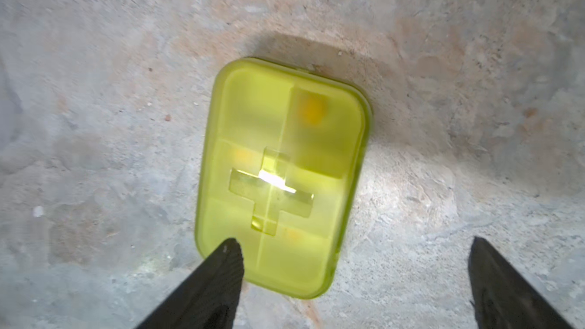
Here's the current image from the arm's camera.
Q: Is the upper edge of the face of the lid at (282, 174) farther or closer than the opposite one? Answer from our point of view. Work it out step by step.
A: Normal (right, down, forward): x=-0.32, y=0.39, z=-0.86
Result: Closer
